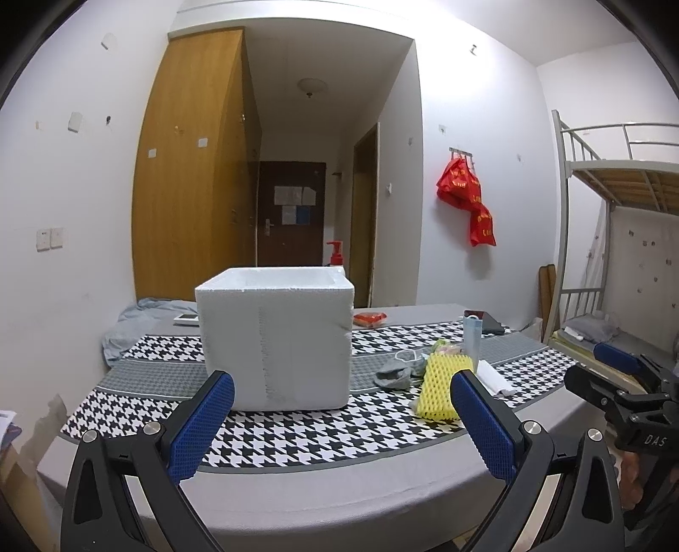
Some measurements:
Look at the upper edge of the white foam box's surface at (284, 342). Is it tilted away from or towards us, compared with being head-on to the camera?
Towards.
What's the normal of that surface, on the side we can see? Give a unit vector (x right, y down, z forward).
(0.18, 0.17, -0.97)
